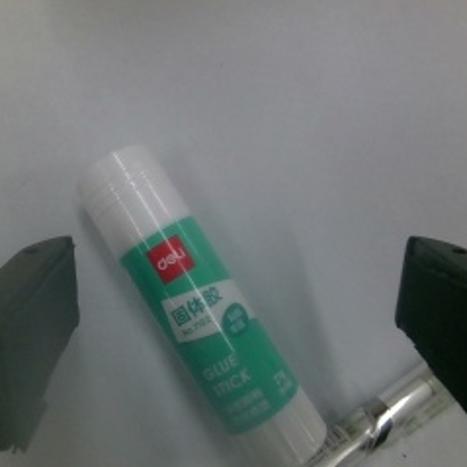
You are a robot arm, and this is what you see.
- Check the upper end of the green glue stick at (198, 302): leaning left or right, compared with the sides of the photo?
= left
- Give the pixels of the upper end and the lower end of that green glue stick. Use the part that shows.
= (107, 156) and (299, 464)
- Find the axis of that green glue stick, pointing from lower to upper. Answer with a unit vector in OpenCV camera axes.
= x=-0.54, y=-0.84, z=0.07
